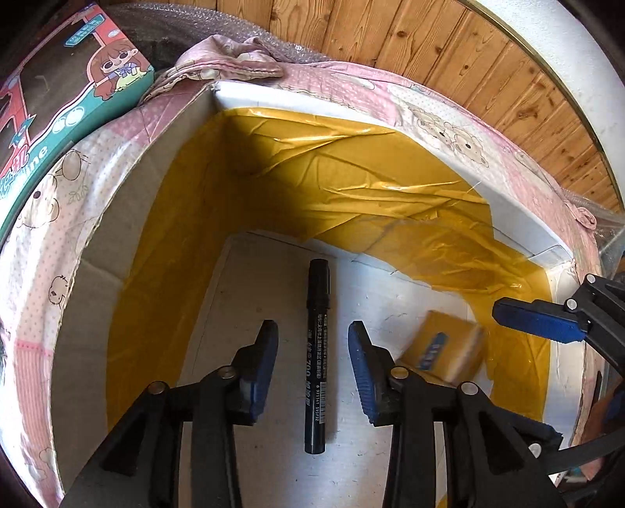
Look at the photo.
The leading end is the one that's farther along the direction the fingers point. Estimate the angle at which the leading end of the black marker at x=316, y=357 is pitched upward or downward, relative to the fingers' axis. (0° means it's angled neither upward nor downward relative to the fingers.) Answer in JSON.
{"direction": "up", "degrees": 55}
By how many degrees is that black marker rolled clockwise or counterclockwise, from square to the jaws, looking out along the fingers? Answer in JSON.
{"direction": "CW", "degrees": 2}
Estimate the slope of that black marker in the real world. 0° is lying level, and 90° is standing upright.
1°
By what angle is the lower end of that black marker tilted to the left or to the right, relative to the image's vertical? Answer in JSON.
{"direction": "left", "degrees": 2}
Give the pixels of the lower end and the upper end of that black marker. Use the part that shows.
x=313, y=453 and x=319, y=258
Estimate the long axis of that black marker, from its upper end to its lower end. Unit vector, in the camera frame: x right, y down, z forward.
x=-0.03, y=0.92, z=-0.39
